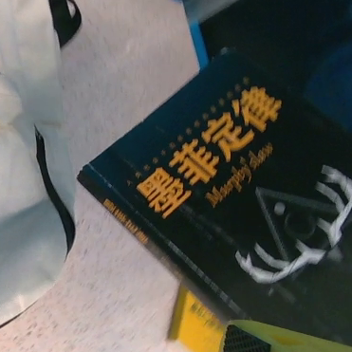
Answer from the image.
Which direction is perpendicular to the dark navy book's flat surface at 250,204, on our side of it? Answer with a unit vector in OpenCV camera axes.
(0.24, -0.37, -0.90)
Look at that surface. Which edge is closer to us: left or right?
the left edge
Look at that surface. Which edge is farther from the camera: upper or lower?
the upper edge
